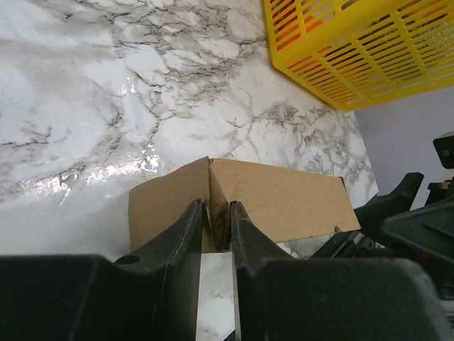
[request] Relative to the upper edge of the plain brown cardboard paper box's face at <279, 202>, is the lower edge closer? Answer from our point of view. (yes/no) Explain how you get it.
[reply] Normal (right, down, forward): x=0.69, y=-0.34, z=-0.64
Result: Yes
